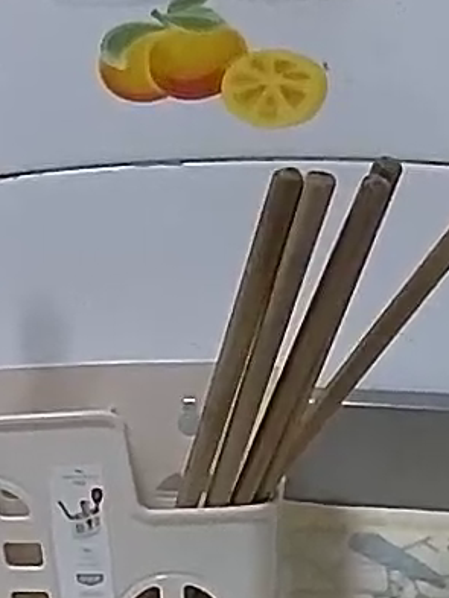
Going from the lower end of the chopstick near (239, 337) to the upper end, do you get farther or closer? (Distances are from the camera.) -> Closer.
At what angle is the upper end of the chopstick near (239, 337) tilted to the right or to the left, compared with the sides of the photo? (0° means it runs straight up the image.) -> 17 degrees to the right.
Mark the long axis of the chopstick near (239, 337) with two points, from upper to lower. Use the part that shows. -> (293, 168) and (186, 507)
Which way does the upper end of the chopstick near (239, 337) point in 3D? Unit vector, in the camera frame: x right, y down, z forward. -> [0.21, -0.75, -0.63]
